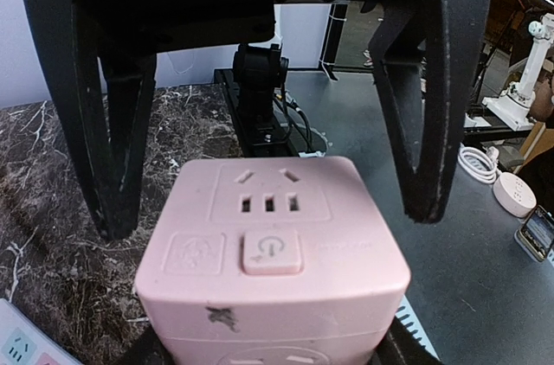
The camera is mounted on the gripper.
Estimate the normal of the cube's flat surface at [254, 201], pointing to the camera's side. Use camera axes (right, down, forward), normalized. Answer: [0.01, -0.82, -0.57]
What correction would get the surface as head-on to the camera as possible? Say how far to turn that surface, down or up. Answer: turn it down by 52 degrees
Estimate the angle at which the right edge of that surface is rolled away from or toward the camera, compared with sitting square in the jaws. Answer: away by 1 degree
